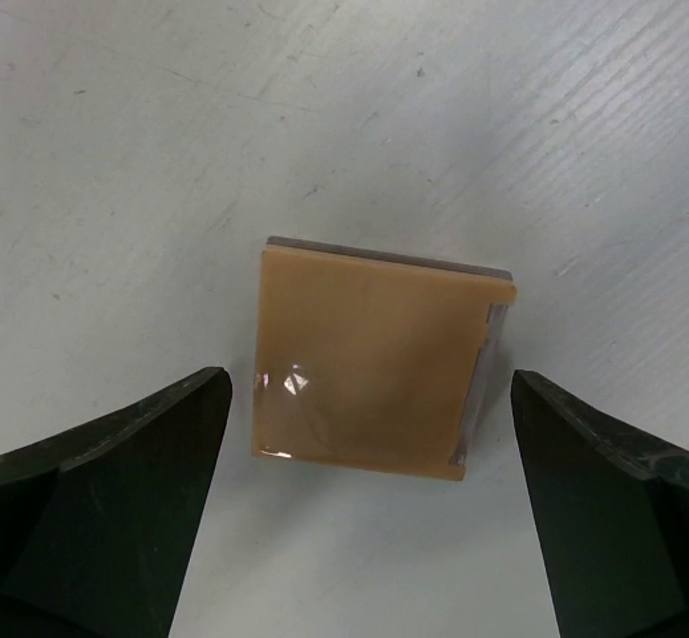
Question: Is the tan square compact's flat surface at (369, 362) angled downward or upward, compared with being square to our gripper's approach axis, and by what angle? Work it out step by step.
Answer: Normal (right, down, forward): [-0.08, 0.38, -0.92]
Fingers: [0.06, -0.77, 0.64]
Result: Upward by 28 degrees

